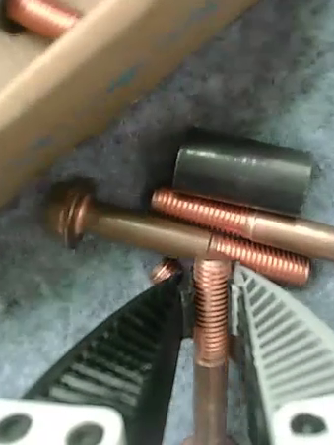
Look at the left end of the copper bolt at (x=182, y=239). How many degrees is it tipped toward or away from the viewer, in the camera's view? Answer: away from the viewer by 2°
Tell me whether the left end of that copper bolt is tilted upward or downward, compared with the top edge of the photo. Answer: upward
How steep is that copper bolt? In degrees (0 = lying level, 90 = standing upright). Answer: 5°
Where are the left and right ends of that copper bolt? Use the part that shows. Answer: (x=47, y=207) and (x=310, y=269)
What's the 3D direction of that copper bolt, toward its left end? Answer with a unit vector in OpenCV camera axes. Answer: [-0.97, -0.23, 0.07]
